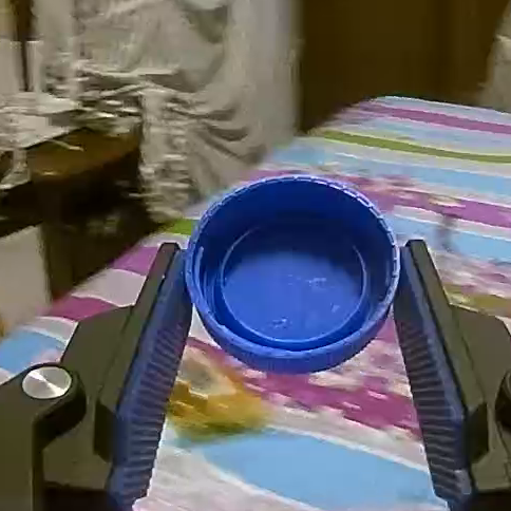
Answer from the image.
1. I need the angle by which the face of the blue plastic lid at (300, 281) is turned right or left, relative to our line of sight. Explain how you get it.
Normal (right, down, forward): x=-0.10, y=-0.64, z=-0.77
Result: 4 deg left
